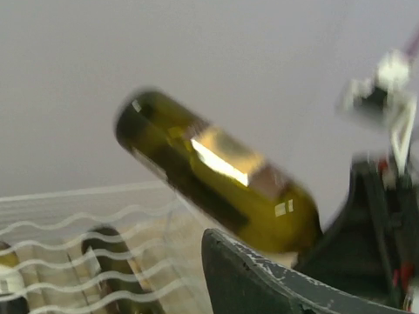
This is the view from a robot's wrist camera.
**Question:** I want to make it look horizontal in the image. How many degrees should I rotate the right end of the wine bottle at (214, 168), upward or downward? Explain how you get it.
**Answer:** Ends: right (315, 241); left (124, 104)
Result: turn it up by 36°

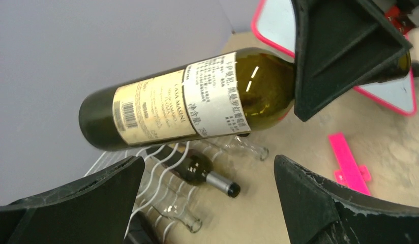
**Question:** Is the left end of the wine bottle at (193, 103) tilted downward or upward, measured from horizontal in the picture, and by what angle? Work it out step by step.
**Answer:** Ends: left (80, 126); right (297, 82)
Result: down by 11°

